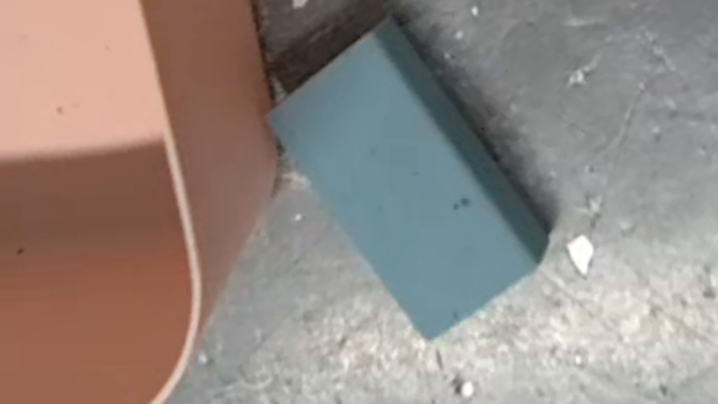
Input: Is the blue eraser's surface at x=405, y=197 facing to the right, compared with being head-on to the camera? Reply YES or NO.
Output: NO
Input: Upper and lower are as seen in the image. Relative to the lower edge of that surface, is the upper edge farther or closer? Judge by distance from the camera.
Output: closer
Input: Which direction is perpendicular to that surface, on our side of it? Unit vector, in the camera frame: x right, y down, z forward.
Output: x=-0.36, y=0.42, z=-0.83
